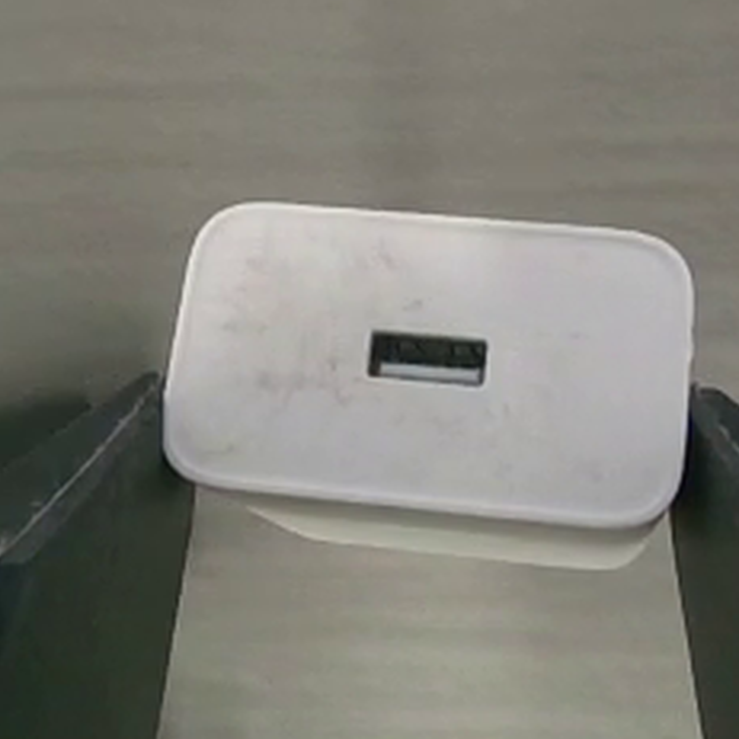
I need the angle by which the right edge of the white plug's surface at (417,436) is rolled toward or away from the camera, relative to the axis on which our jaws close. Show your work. Normal (right, down, forward): (-0.18, -0.22, -0.96)
Line between the fingertips: (1.00, 0.01, -0.07)
Result: 7° toward
